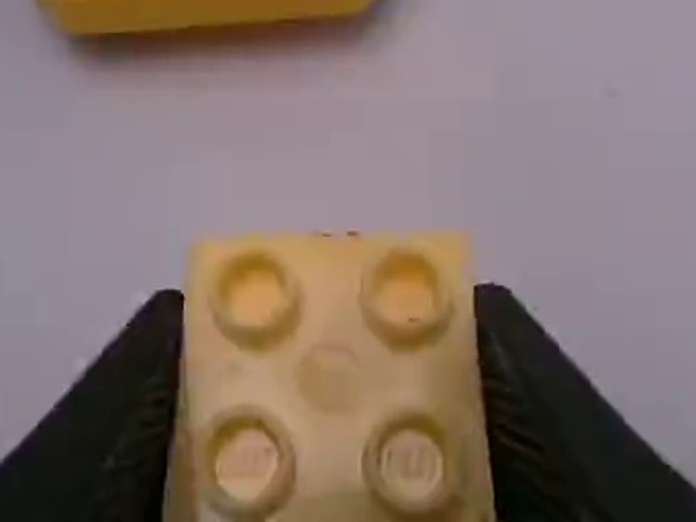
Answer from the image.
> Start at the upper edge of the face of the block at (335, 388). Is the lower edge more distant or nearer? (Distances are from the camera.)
nearer
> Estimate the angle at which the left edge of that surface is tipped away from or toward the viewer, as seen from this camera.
0°
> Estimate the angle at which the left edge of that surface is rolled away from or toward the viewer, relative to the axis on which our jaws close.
1° toward the viewer
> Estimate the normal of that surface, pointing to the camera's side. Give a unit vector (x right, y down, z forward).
x=0.01, y=-0.28, z=-0.96
